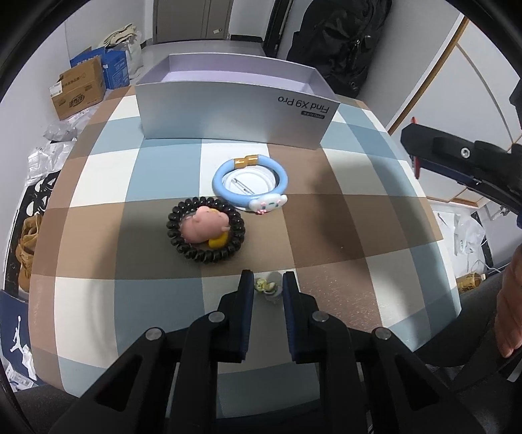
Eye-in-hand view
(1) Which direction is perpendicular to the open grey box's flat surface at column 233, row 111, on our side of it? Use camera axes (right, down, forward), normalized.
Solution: x=0.04, y=0.87, z=-0.49
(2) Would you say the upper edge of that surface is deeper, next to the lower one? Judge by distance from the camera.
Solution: no
